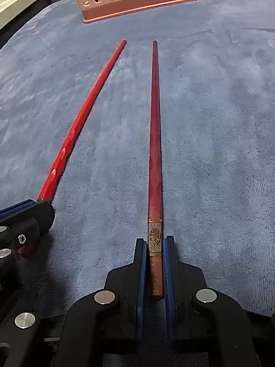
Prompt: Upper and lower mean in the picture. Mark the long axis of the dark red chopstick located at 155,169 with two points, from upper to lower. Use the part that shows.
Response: 154,41 and 155,298

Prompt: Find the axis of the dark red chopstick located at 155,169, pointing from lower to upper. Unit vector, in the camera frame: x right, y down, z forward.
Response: (0.03, -0.84, 0.55)

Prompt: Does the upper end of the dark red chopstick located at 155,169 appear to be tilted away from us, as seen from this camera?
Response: Yes.

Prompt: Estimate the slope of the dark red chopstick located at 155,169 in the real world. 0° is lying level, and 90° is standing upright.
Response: 1°.

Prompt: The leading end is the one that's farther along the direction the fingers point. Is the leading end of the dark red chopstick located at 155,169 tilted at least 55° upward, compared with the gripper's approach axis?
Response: No.

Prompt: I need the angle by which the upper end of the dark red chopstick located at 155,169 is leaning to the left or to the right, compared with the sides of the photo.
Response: 0°.

